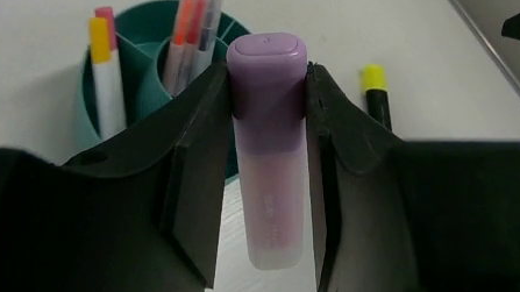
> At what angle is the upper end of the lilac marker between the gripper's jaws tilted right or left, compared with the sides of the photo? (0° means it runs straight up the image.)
2 degrees left
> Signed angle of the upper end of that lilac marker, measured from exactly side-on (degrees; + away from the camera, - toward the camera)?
-50
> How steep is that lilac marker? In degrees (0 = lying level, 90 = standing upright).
55 degrees
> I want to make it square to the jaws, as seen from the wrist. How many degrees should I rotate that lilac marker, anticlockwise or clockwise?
0 degrees
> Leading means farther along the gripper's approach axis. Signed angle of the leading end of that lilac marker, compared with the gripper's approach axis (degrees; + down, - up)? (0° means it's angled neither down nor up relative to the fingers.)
-71
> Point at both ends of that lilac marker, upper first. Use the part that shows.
<266, 33> and <275, 269>
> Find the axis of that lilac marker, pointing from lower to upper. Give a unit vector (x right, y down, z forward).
(-0.04, -0.69, -0.73)
